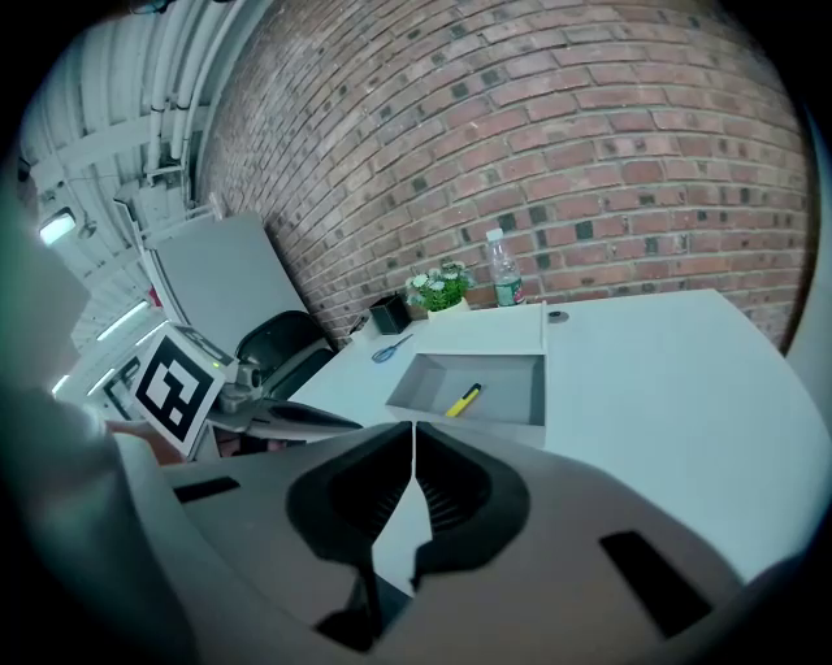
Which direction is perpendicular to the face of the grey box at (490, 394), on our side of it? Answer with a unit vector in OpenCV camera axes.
x=-0.41, y=-0.79, z=-0.46
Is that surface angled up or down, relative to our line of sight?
Up.
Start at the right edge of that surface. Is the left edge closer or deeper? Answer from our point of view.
Deeper.
